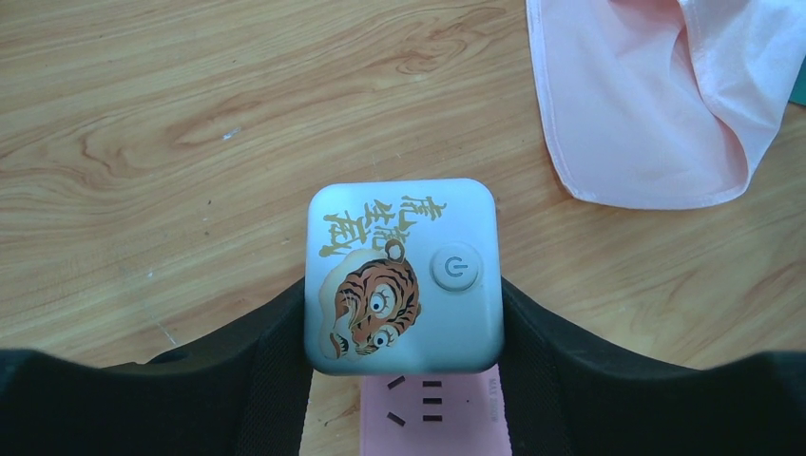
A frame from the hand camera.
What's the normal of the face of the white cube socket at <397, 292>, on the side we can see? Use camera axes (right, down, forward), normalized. (-0.09, -0.22, -0.97)
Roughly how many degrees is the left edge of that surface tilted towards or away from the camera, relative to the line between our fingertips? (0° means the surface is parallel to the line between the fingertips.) 4 degrees away from the camera
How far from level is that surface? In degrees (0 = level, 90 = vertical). 10 degrees
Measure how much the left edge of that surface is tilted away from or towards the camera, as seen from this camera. 6 degrees away from the camera
